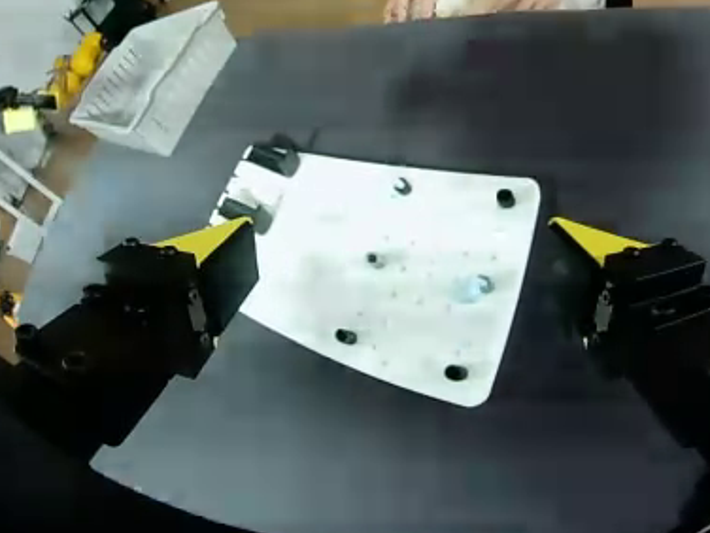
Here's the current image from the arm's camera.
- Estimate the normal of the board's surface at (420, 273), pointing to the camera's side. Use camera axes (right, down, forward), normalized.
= (-0.48, -0.28, -0.83)
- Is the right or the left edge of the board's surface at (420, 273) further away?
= left
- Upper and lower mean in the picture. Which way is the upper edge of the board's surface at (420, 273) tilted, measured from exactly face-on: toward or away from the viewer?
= away
